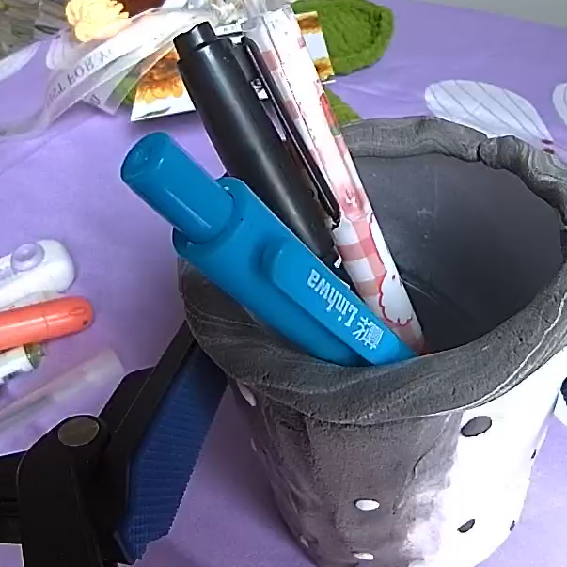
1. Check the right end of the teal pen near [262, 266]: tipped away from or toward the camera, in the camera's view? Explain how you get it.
Ends: right [398, 376]; left [132, 148]
Axis, left to right (right, down, forward): [0.66, 0.56, 0.51]
Result: away
